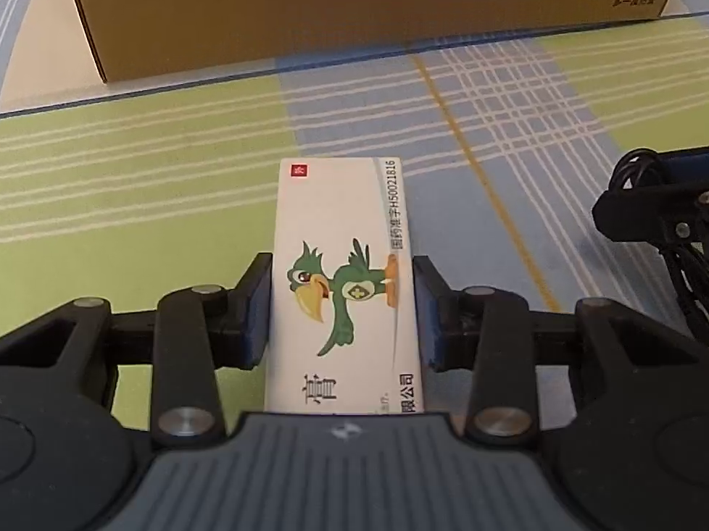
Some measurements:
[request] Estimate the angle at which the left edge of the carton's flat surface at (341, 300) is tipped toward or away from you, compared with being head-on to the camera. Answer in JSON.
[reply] {"direction": "toward", "degrees": 1}
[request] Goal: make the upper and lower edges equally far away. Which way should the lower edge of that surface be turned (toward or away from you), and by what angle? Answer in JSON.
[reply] {"turn": "away", "degrees": 22}
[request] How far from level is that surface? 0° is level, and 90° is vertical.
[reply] 2 deg
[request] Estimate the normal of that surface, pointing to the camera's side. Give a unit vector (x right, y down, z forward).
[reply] x=0.03, y=-0.44, z=-0.90
